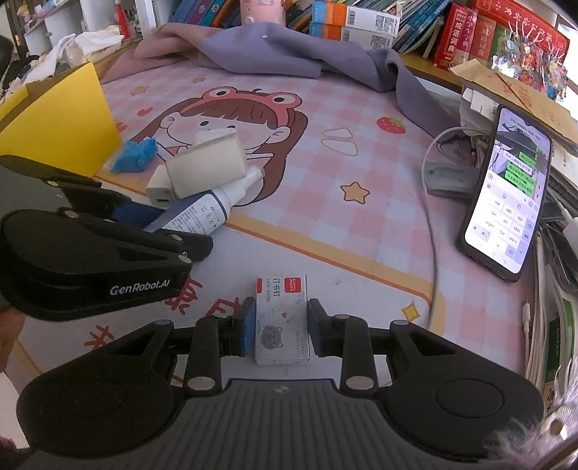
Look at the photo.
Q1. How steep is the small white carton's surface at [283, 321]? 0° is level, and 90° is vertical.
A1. 3 deg

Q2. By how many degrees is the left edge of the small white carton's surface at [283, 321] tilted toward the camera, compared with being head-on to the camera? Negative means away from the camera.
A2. 0

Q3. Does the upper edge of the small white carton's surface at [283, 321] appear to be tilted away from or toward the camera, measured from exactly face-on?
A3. away

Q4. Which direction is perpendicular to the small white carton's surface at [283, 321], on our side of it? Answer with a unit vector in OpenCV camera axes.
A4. [0.01, -0.52, -0.85]

